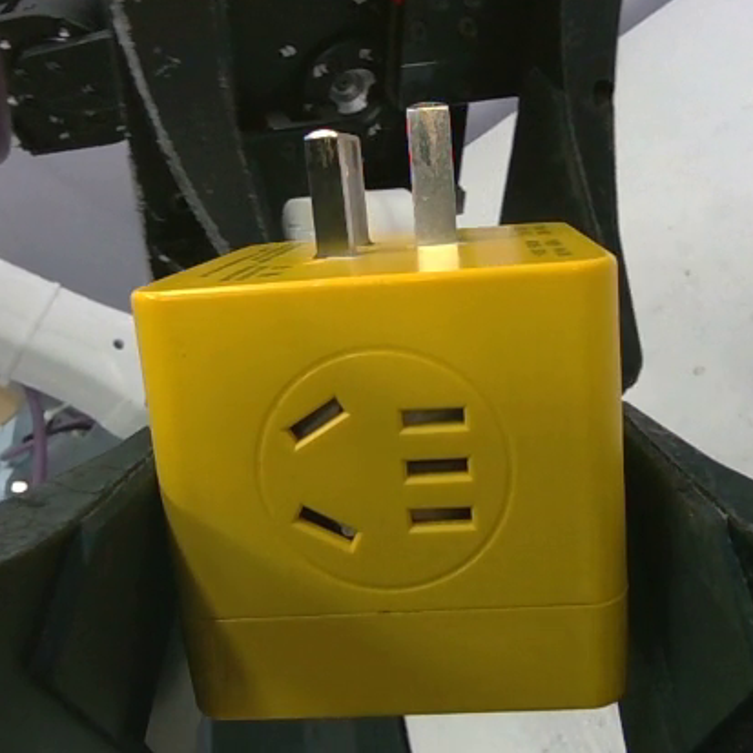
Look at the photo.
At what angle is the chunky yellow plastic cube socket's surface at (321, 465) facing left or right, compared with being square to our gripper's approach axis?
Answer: 3° left
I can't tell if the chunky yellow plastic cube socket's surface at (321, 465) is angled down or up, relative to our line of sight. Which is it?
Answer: down
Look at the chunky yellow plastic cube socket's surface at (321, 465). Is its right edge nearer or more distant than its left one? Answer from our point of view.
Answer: nearer
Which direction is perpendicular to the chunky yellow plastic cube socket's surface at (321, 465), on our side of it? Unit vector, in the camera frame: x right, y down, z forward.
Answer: x=-0.10, y=0.24, z=-0.97
